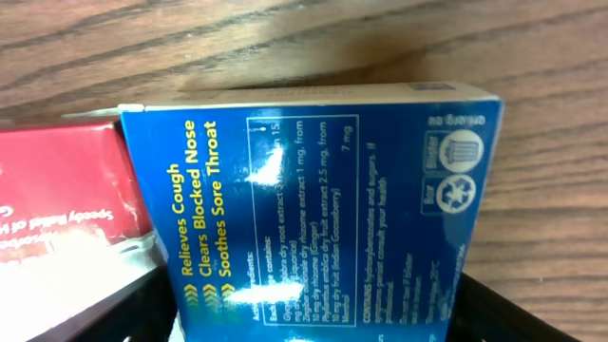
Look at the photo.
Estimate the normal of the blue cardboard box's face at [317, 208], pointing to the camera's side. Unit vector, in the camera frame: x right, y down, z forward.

[-0.06, 0.34, -0.94]

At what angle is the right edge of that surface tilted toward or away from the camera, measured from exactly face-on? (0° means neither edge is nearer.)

1 deg toward

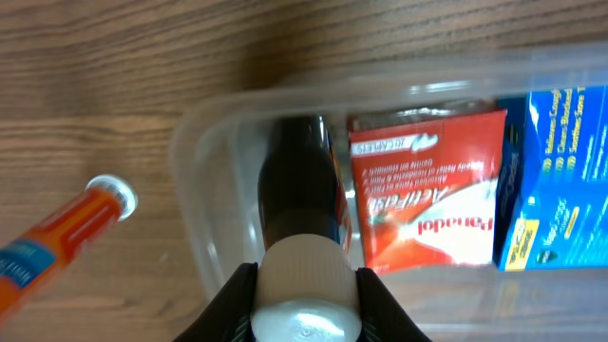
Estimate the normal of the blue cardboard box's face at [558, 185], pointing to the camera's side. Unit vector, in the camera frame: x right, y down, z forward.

[-0.14, 0.41, -0.90]

